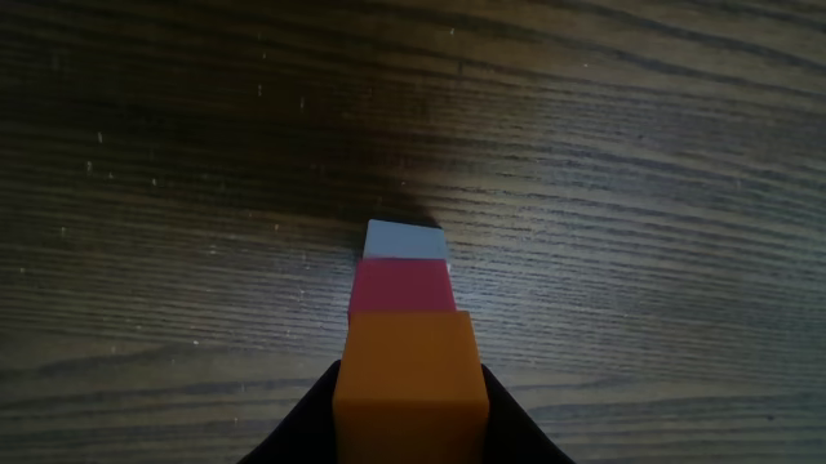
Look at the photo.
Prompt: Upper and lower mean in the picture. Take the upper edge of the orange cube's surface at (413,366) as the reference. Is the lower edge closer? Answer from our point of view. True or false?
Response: True

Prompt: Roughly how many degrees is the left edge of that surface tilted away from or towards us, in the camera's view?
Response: 5° towards us

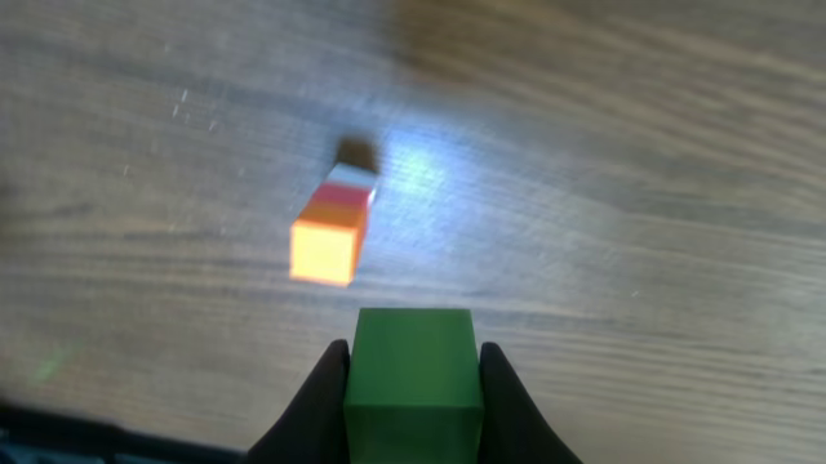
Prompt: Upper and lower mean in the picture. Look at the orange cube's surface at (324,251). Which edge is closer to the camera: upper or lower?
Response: The upper edge

